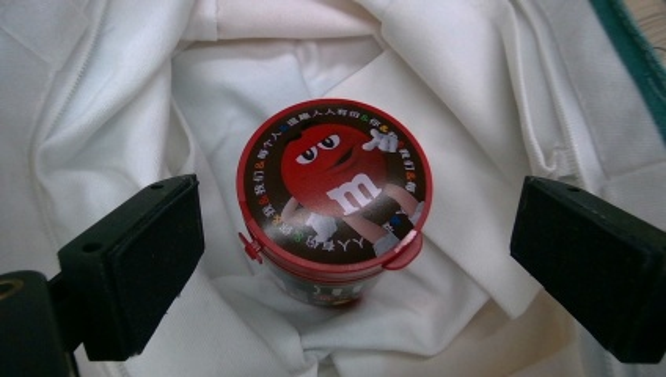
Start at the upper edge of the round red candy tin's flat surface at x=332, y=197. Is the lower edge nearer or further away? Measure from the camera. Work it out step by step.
Normal (right, down, forward): (0.03, -0.42, -0.91)
Result: nearer
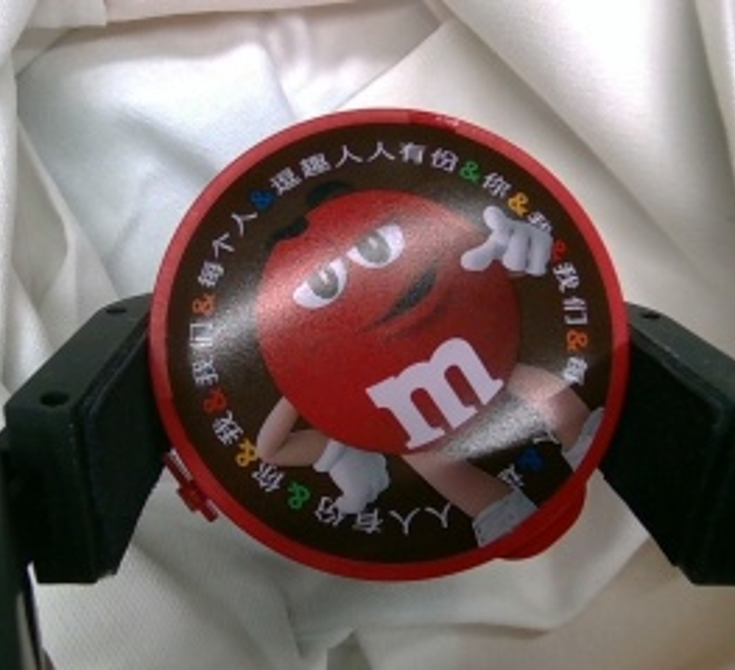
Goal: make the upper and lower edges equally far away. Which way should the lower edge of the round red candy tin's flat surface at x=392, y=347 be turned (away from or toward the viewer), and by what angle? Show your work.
Normal (right, down, forward): (0.05, -0.08, -1.00)
Result: turn it 3 deg away from the viewer
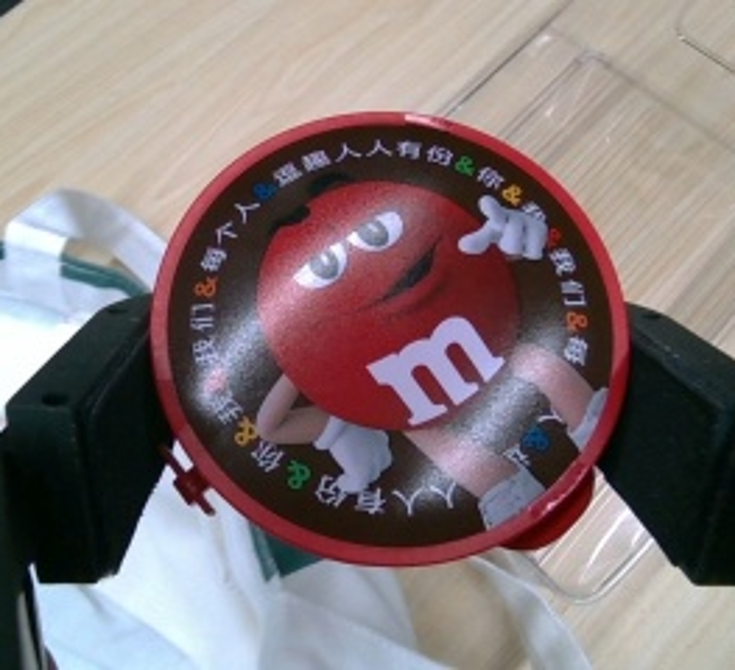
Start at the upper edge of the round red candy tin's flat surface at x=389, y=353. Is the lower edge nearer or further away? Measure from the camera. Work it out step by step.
Normal (right, down, forward): (0.06, -0.20, -0.98)
Result: nearer
